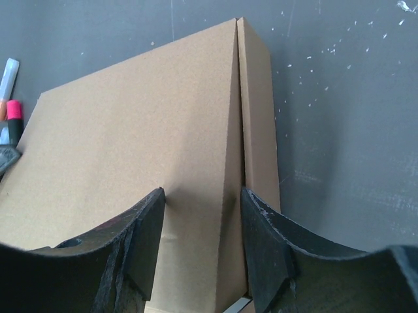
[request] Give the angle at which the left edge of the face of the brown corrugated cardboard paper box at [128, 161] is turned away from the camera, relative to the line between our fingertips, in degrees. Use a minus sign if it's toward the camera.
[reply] 30
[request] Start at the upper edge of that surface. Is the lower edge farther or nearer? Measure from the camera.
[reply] nearer
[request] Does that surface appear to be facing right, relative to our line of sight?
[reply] no
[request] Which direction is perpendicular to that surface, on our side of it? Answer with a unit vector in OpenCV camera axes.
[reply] (-0.48, -0.30, -0.82)
